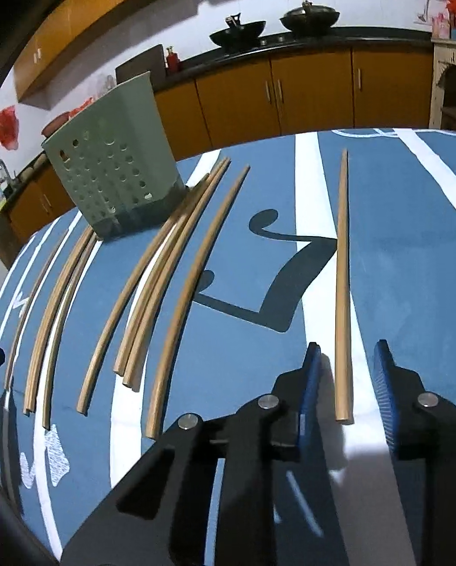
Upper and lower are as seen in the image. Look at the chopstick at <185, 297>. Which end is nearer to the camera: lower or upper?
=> the lower end
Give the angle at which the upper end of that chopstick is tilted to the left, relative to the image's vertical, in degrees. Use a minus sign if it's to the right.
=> -19
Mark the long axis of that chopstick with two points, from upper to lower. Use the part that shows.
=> <248, 165> and <152, 438>
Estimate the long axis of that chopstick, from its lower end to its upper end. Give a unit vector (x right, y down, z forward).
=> (0.24, -0.78, 0.57)
